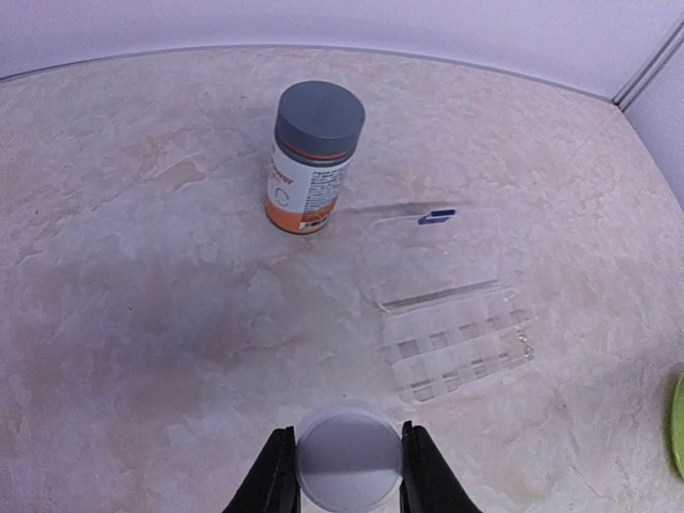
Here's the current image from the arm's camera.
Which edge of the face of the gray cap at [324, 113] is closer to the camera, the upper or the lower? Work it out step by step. Normal (right, down, forward): (0.22, -0.43, -0.87)
Result: Lower.
